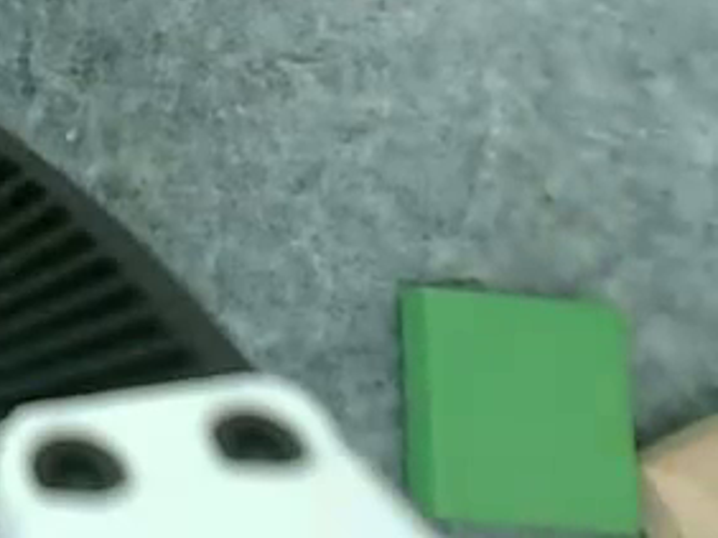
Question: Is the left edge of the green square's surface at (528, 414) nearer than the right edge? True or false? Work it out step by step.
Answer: Normal (right, down, forward): [0.43, -0.12, -0.89]
Result: True

